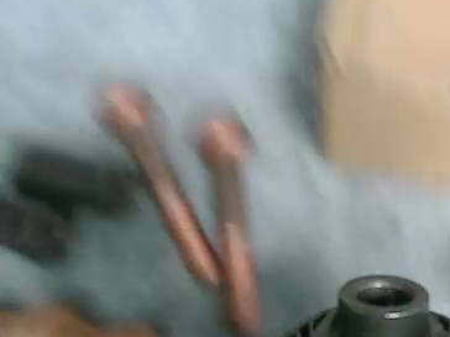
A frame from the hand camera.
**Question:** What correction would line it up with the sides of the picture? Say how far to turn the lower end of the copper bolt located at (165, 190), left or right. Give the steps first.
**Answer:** Ends: lower (215, 285); upper (111, 85)
Result: Turn it 28° left.

